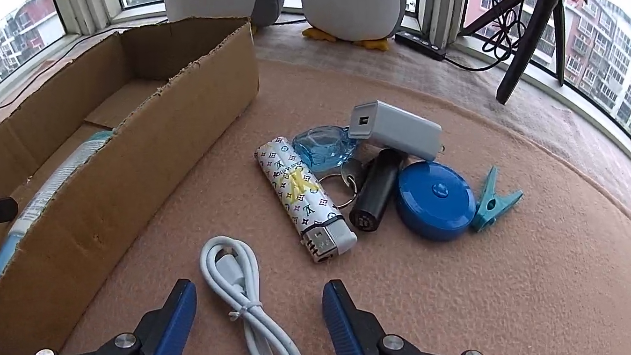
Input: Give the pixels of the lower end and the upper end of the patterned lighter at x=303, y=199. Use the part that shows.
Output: x=339, y=255 and x=265, y=143
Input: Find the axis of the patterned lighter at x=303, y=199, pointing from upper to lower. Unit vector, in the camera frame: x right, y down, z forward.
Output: x=0.49, y=0.67, z=-0.56
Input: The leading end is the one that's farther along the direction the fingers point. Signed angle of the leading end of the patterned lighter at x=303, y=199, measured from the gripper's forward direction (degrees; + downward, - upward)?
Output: -37
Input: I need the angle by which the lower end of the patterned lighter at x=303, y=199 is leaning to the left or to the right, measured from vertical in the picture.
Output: 33° to the right
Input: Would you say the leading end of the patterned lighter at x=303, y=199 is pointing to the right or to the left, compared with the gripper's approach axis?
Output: To the left
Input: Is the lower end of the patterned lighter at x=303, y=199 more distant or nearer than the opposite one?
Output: Nearer
